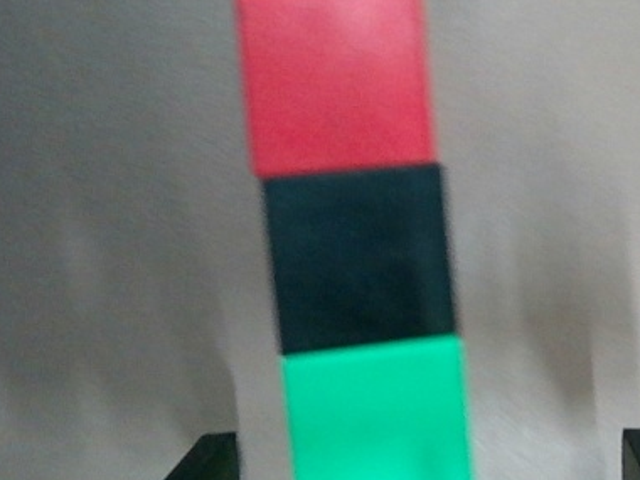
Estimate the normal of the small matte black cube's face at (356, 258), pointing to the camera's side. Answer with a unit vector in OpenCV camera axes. (-0.10, 0.11, -0.99)
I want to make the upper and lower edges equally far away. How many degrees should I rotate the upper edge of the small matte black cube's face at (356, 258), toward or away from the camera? Turn it away from the camera by 8°.
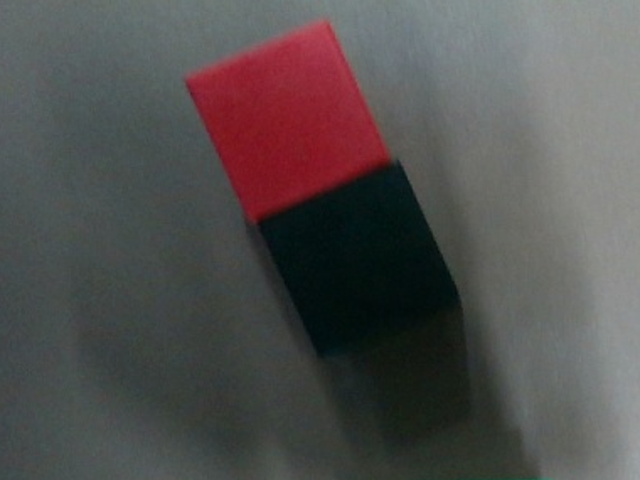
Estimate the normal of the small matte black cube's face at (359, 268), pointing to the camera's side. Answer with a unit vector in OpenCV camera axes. (-0.05, 0.15, -0.99)
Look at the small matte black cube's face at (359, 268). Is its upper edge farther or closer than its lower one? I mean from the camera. Closer.
